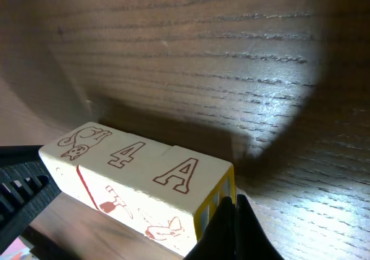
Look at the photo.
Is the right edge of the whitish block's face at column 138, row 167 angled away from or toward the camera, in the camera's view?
toward
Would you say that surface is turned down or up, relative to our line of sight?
up
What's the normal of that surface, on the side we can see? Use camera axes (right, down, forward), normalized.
(-0.15, -0.83, -0.53)
